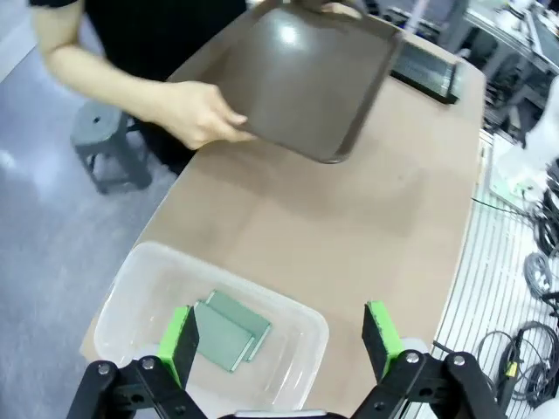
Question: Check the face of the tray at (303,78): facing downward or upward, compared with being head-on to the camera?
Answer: Up.

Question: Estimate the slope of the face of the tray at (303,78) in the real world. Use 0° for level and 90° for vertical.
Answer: 2 degrees.

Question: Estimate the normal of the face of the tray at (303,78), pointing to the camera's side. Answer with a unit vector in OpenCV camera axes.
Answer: x=0.03, y=-0.40, z=-0.92

